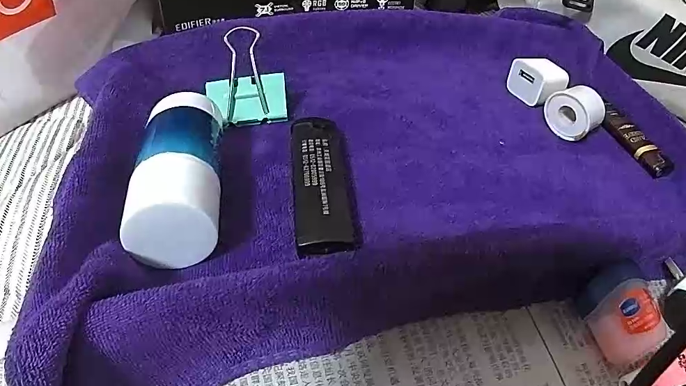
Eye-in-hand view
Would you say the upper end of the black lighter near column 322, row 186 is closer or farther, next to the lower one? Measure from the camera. Farther
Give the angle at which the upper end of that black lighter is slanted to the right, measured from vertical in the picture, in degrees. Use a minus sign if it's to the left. -6
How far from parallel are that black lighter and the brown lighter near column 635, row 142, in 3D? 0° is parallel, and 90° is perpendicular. 14°
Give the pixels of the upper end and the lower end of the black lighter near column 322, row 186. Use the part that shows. column 315, row 117 and column 330, row 254
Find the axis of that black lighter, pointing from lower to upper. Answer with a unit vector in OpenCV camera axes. [-0.10, -0.68, 0.72]
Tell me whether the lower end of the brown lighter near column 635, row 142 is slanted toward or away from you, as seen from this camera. Toward
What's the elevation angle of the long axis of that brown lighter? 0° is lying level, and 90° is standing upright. 2°
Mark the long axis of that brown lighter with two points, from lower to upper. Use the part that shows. column 666, row 176 and column 602, row 109
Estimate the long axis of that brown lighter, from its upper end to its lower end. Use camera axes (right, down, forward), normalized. [0.34, 0.66, -0.67]
